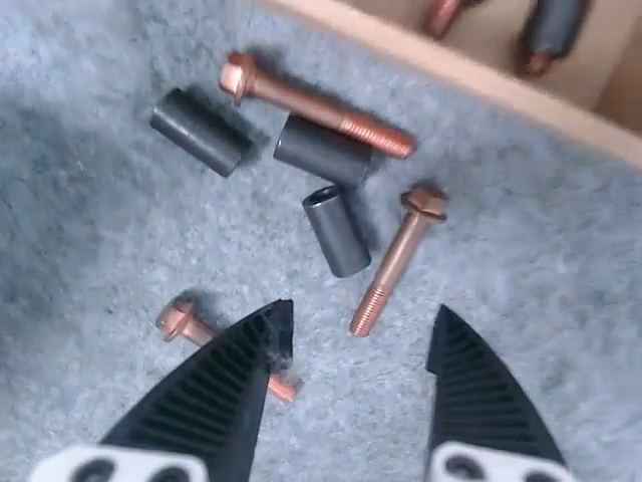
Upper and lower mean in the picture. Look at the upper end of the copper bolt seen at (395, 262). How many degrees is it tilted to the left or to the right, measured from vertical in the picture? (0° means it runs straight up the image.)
Right by 28°.
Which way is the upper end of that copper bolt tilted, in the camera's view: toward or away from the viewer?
Toward.
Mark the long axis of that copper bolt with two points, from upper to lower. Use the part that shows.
(435, 187) and (356, 336)
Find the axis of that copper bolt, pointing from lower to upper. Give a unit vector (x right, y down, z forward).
x=0.35, y=-0.82, z=-0.45
